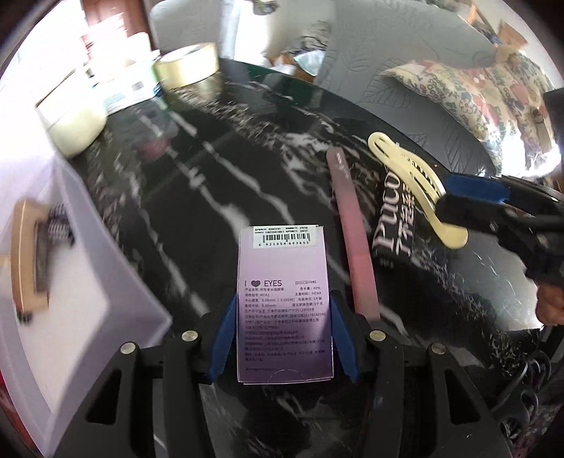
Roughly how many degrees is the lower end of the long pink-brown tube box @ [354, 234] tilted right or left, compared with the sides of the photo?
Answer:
11 degrees right
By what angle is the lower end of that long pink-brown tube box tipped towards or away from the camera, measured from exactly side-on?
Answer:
27 degrees towards the camera
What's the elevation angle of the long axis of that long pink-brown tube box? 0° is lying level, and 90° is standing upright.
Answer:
0 degrees
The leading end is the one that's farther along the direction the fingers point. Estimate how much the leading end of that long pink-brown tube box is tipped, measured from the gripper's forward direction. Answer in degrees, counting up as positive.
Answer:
51
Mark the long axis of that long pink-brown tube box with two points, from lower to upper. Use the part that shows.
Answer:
[368, 323] and [333, 147]
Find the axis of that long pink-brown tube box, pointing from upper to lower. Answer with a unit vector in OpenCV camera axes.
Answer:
[0.05, 0.90, -0.44]
